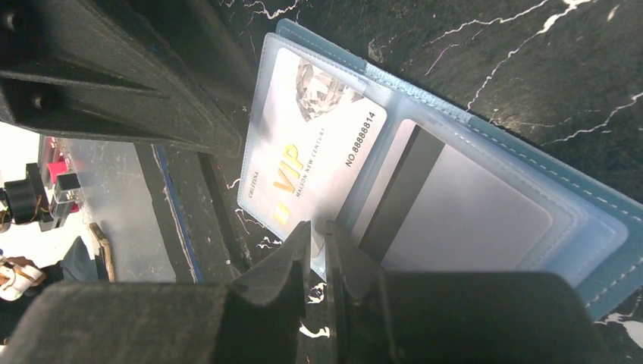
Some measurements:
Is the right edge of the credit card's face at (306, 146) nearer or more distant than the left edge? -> nearer
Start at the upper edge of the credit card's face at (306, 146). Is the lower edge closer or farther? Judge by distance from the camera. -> farther
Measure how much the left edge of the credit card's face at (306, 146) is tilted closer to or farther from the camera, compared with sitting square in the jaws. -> 38 degrees farther from the camera
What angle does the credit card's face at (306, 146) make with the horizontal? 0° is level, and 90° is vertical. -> 8 degrees
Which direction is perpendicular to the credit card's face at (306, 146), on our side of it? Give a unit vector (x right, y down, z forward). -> [-0.61, 0.29, -0.74]
